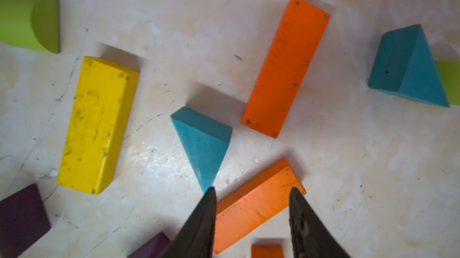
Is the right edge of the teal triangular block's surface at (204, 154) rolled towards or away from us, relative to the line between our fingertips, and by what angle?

Away from us by 6°.

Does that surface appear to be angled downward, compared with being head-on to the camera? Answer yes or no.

Yes.

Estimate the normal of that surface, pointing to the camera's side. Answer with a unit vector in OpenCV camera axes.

(0.01, 0.35, -0.94)

